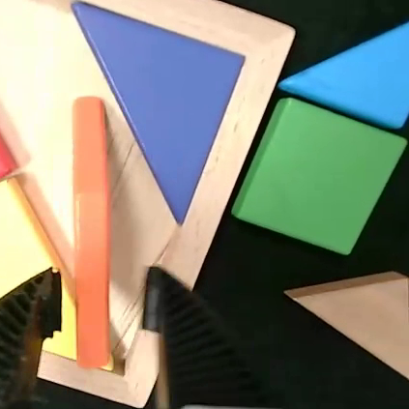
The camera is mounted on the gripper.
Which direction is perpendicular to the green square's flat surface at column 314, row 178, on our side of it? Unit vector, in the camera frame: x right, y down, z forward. x=0.13, y=0.18, z=-0.98
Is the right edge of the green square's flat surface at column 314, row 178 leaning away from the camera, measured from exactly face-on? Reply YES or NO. YES
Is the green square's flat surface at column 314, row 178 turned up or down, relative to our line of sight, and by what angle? down by 8°
